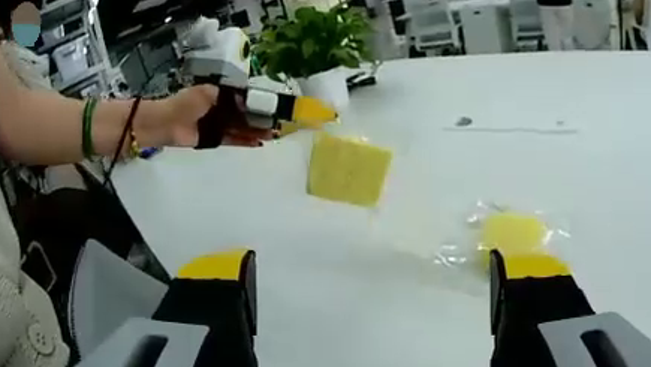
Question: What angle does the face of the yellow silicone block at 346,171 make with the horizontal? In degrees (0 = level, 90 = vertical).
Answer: 75°

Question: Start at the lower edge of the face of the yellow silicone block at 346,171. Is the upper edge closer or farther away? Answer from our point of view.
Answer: closer

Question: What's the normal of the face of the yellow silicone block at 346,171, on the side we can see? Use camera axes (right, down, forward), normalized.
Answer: x=-0.08, y=0.29, z=-0.95

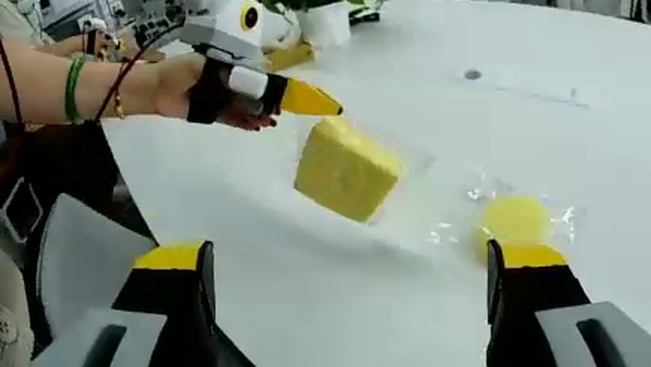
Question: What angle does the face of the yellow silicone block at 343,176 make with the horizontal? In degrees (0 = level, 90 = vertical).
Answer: 70°

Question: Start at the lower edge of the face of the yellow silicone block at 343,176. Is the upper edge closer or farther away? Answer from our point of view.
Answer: closer

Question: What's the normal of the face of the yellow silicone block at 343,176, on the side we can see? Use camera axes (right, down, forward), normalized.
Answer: x=-0.33, y=0.44, z=-0.83

